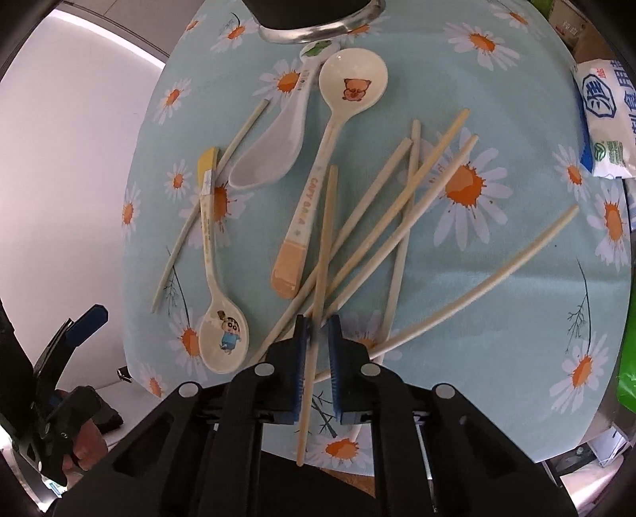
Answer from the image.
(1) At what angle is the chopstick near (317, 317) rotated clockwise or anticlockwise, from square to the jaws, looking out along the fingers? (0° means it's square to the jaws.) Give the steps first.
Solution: Ends: upper (333, 165); lower (299, 465)
Axis, lower to upper (right, down, forward): x=0.11, y=-0.99, z=-0.03
Fingers: x=-0.01, y=-0.23, z=0.97
Result: 6° clockwise
